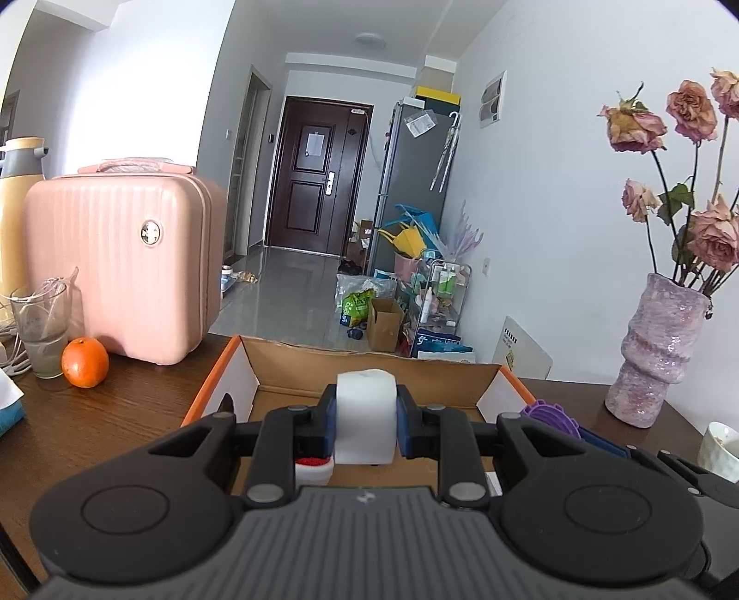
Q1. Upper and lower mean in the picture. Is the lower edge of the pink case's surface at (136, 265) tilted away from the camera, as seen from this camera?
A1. Yep

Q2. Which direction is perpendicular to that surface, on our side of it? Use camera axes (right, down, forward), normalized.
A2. (0.09, 0.34, -0.94)

